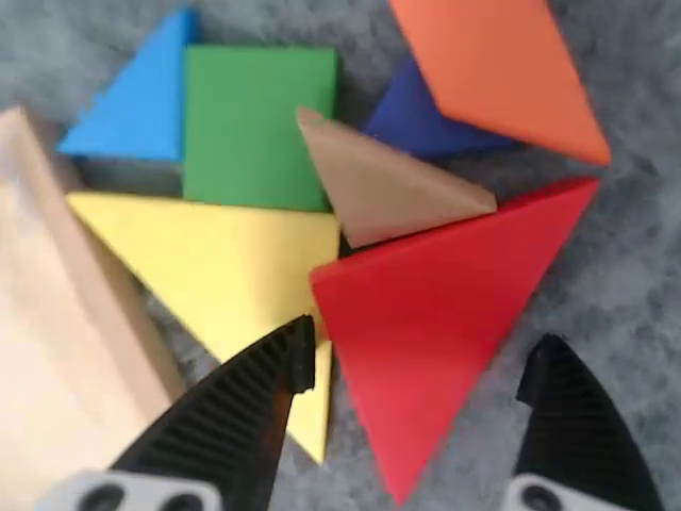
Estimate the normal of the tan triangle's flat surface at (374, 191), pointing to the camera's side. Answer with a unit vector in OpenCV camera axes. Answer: x=-0.10, y=0.60, z=-0.79
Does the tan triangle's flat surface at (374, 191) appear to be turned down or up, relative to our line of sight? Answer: Down
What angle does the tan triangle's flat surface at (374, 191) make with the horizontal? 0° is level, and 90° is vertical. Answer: 26°
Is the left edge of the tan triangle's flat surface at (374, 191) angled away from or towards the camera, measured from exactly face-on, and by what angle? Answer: Away by 3°
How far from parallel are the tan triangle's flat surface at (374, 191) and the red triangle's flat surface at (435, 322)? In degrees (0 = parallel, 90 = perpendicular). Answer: 17°
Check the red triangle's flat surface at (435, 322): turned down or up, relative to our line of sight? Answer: Down
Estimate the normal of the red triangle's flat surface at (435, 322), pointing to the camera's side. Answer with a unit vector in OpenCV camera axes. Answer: x=-0.04, y=0.34, z=-0.94
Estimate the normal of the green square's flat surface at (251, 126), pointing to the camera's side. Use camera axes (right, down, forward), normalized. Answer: x=-0.16, y=0.19, z=-0.97
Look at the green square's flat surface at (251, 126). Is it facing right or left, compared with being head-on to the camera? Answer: Left
